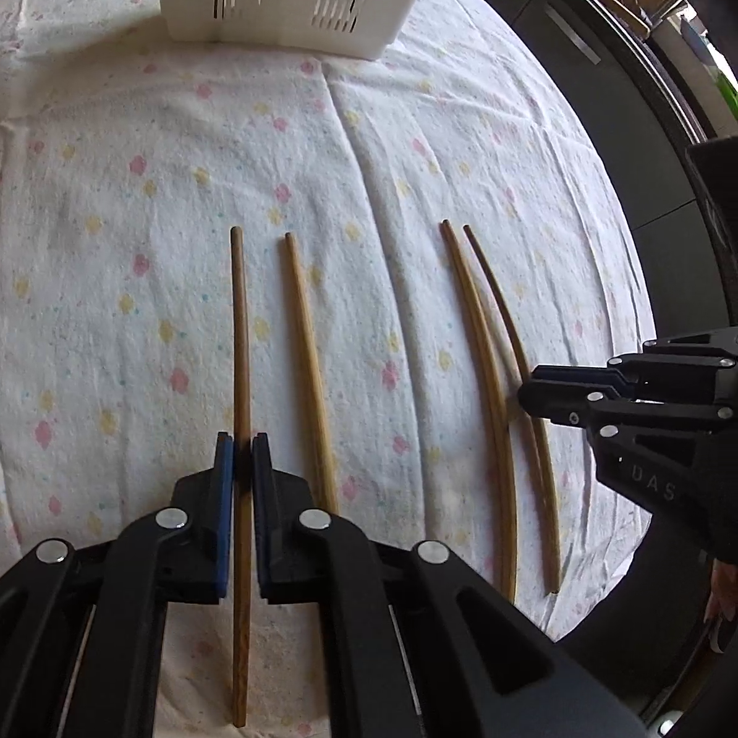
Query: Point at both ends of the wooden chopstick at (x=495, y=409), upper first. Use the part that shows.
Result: (x=442, y=221) and (x=506, y=603)
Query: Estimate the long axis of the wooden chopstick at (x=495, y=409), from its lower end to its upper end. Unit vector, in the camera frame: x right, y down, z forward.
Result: [-0.25, -0.97, -0.01]
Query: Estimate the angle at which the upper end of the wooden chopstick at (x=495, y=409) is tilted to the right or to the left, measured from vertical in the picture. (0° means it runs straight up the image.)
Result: 9 deg to the left
